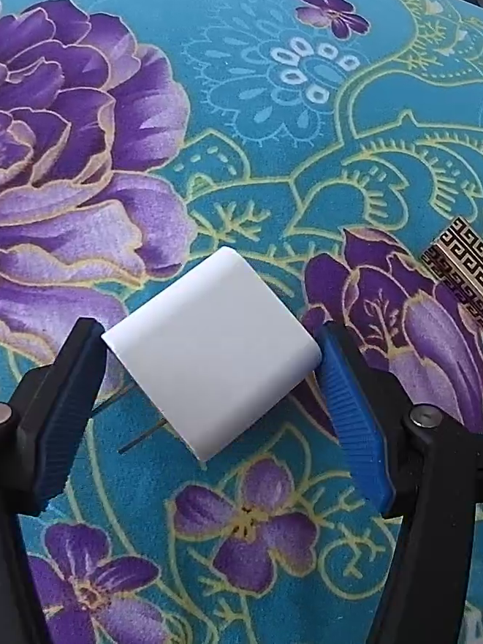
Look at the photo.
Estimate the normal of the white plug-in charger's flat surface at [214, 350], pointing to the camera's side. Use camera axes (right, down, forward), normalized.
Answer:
x=0.18, y=-0.27, z=-0.95
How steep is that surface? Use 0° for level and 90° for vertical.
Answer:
1°.
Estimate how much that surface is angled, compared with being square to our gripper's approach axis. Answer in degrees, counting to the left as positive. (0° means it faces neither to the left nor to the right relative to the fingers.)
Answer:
-7
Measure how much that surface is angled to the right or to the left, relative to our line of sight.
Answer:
7° right.
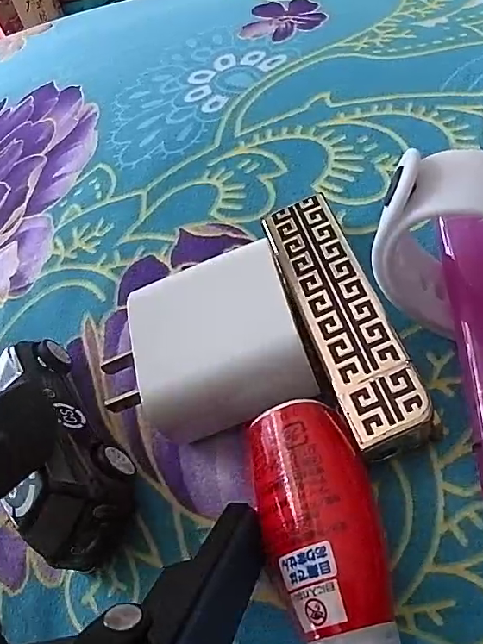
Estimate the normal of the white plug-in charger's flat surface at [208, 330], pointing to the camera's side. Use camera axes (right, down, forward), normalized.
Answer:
x=-0.28, y=-0.48, z=-0.83
